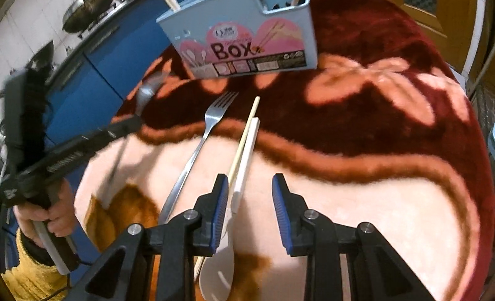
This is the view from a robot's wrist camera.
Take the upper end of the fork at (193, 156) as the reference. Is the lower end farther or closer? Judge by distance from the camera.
closer
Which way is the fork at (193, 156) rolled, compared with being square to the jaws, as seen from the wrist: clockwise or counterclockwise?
clockwise
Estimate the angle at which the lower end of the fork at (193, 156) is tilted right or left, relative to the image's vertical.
27° left
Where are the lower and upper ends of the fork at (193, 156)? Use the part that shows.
(160, 225) and (230, 88)
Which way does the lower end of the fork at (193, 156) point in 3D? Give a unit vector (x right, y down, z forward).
(-0.38, 0.87, -0.30)
